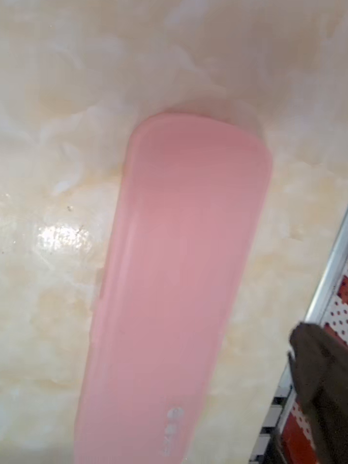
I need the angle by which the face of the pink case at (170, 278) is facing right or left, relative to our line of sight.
16° right
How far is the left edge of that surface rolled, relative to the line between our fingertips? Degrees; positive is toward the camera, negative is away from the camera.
9
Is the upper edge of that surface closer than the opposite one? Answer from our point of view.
Yes
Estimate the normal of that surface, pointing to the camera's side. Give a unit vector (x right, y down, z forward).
x=0.25, y=0.40, z=-0.88
